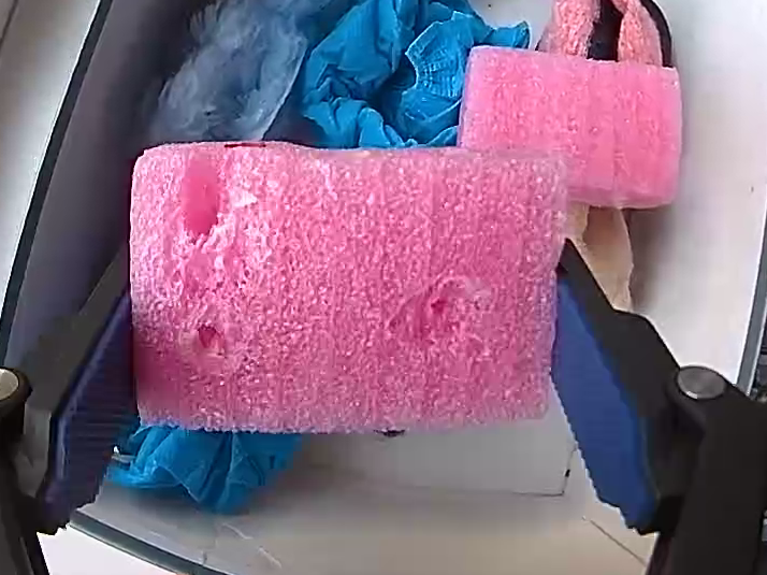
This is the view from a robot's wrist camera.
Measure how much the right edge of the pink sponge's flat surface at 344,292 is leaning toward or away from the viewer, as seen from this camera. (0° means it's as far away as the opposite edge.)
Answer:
5 deg away
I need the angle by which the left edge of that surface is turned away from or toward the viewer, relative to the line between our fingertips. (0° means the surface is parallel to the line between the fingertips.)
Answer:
4 deg toward
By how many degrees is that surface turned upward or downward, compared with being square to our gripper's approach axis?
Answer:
22 deg up
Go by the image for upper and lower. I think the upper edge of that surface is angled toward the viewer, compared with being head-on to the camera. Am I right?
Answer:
yep
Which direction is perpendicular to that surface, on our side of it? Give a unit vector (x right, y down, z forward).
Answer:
(0.14, 0.20, -0.97)
